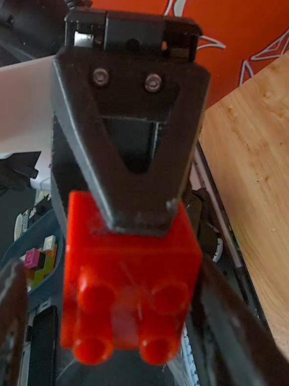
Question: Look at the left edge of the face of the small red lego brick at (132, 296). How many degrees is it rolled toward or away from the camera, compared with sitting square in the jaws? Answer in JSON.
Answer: {"direction": "toward", "degrees": 3}

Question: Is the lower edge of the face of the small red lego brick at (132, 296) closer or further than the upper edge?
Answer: further

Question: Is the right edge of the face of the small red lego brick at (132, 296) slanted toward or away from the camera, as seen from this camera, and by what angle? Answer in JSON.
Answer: {"direction": "away", "degrees": 8}

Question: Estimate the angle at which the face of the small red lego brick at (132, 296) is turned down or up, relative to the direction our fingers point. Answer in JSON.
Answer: {"direction": "up", "degrees": 20}

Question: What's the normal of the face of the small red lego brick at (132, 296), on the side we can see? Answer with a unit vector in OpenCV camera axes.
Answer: (0.15, 0.40, -0.91)

